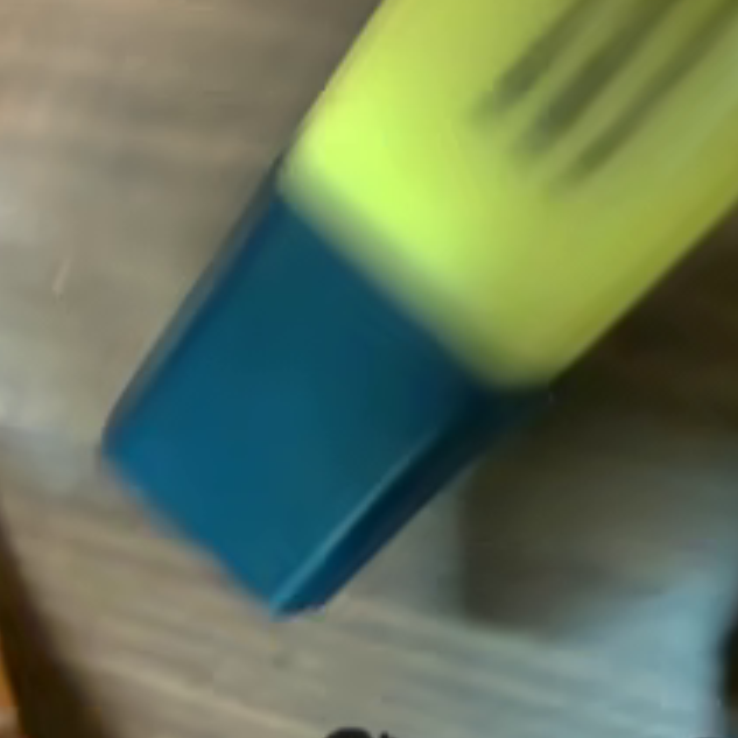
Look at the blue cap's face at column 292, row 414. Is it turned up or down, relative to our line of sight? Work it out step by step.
Normal (right, down, forward): x=-0.50, y=0.41, z=-0.76
Result: down
